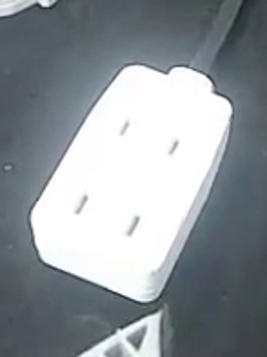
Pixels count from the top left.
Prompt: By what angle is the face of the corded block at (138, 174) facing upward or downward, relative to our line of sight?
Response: Up by 29 degrees.

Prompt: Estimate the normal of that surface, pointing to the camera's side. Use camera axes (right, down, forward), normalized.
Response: (-0.01, -0.48, -0.88)

